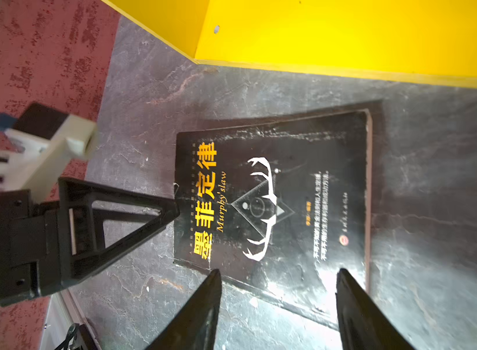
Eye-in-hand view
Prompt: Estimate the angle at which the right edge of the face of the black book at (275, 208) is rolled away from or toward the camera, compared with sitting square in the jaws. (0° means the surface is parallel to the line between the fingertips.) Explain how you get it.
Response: Normal (right, down, forward): x=-0.65, y=-0.06, z=-0.76
Line between the fingertips: x=0.98, y=0.01, z=-0.19
Result: 30 degrees toward the camera

